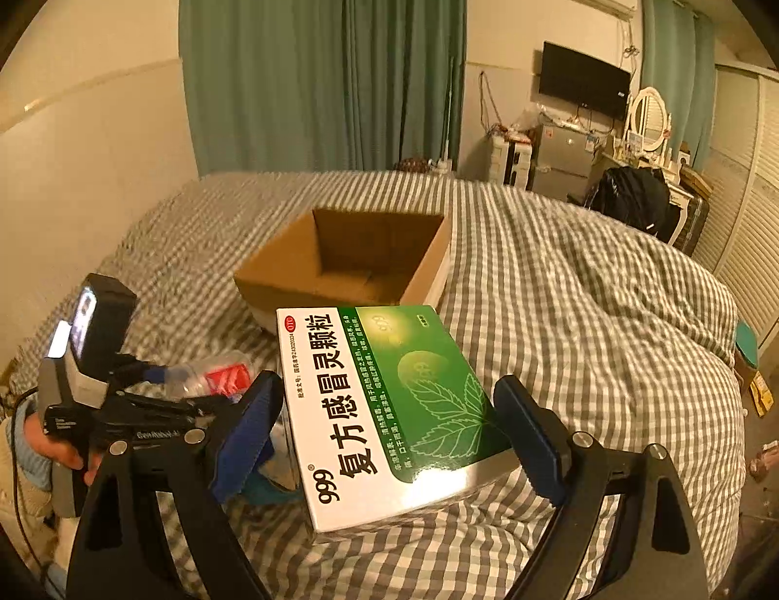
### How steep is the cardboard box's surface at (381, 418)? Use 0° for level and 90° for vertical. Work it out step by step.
Normal (right, down, forward): x=0.21, y=-0.75, z=-0.63
Up: x=-0.06, y=-0.72, z=-0.69
Result: 16°.

